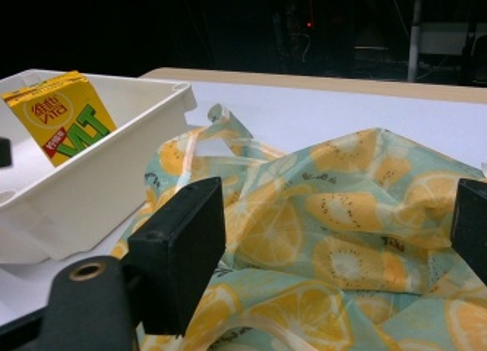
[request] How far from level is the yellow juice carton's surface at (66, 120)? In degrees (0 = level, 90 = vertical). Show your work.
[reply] Normal (right, down, forward): [0.74, 0.22, -0.63]
Up: [-0.23, -0.77, -0.60]
Result: 88 deg
